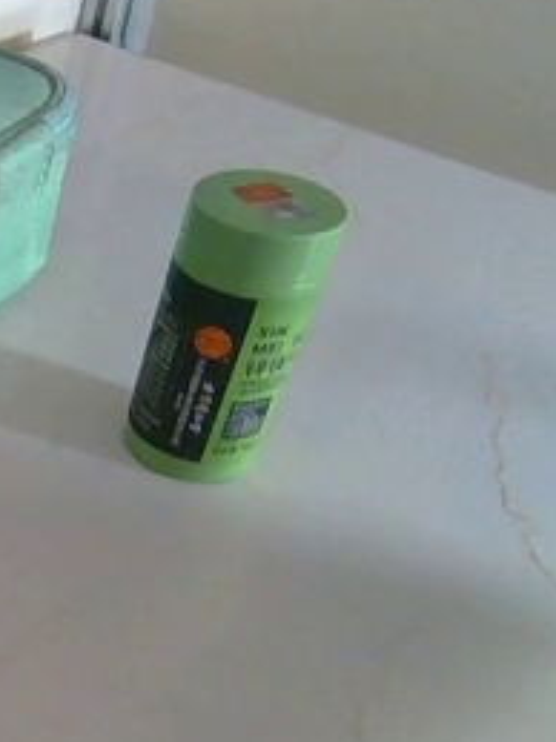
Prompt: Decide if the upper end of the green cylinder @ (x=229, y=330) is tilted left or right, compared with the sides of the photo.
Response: right

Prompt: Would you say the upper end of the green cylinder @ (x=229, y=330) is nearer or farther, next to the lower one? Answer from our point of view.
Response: nearer

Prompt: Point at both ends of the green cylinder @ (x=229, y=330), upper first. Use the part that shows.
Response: (x=282, y=174) and (x=178, y=476)

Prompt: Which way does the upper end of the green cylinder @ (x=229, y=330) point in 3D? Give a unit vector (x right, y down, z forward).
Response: (0.27, -0.83, -0.48)

